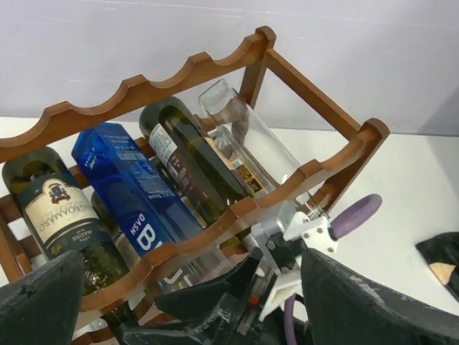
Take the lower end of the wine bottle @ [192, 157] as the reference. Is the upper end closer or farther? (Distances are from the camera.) farther
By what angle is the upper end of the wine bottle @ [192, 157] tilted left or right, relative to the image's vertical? left by 35°
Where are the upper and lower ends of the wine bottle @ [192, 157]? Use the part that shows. [152, 101] and [230, 211]
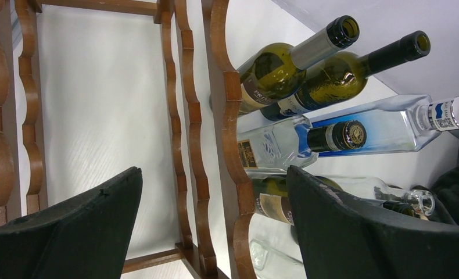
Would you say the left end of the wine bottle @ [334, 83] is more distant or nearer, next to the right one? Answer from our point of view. more distant
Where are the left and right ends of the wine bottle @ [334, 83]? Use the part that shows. [264, 118] and [427, 35]
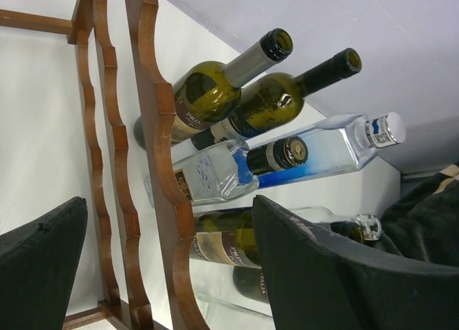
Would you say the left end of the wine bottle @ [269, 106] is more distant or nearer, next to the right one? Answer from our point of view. more distant
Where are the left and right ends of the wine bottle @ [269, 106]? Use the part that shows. [195, 148] and [358, 55]
